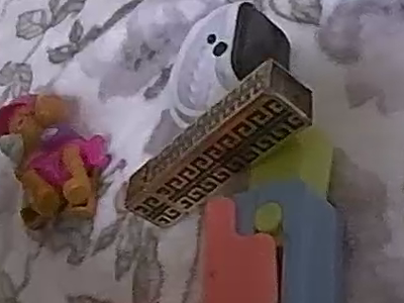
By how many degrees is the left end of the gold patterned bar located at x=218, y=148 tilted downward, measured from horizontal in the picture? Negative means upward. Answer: 39
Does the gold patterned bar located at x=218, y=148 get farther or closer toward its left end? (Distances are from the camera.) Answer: Farther
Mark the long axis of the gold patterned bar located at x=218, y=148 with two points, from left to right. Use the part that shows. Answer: x=136, y=218 and x=303, y=81
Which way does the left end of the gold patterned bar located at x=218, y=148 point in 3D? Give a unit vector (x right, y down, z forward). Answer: [-0.61, 0.49, 0.62]
